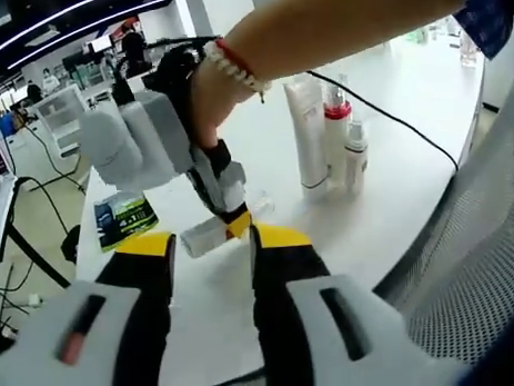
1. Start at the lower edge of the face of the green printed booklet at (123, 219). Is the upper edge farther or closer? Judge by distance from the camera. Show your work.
Normal (right, down, forward): (-0.16, -0.71, -0.69)
Result: farther
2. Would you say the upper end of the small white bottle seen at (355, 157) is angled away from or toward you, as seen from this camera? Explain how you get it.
Ends: upper (357, 119); lower (351, 195)
Axis, lower to upper (right, down, forward): (-0.16, -0.73, -0.66)
Result: toward me
